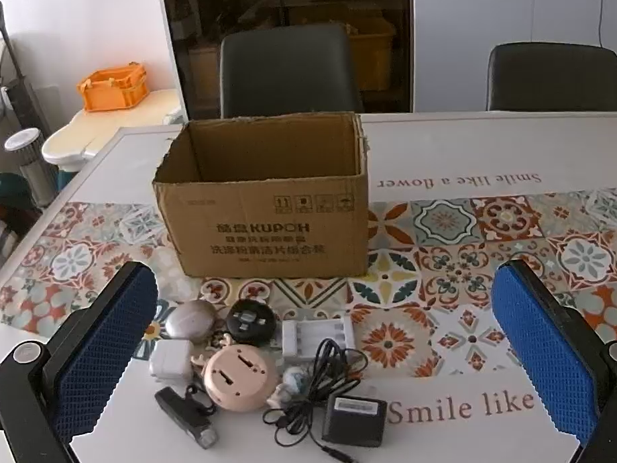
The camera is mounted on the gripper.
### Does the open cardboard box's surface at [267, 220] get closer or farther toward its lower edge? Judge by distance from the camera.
Farther.

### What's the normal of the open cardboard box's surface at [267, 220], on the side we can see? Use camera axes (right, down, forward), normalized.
x=-0.05, y=0.69, z=-0.72

